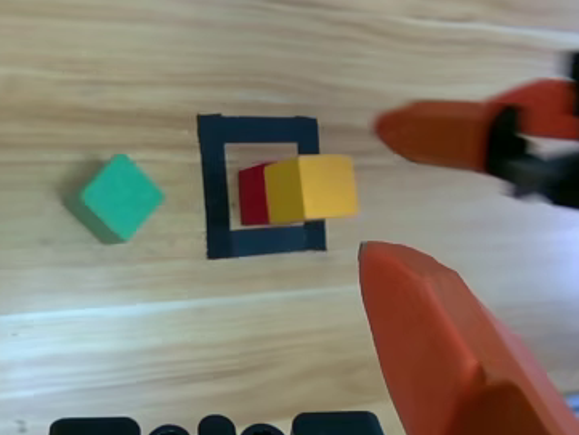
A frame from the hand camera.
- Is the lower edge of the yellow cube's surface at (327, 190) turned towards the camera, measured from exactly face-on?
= yes
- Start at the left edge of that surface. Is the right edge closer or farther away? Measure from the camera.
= farther away
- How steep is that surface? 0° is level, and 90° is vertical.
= 1°
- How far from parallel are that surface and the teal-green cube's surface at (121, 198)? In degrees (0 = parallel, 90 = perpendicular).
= 1°
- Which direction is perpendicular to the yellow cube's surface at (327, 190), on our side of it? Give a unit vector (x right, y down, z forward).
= x=0.54, y=-0.11, z=-0.84
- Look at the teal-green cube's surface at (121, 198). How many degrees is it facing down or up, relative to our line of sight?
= up by 8°
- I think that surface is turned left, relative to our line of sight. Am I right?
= no
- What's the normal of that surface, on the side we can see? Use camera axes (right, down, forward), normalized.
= x=0.55, y=-0.10, z=-0.83
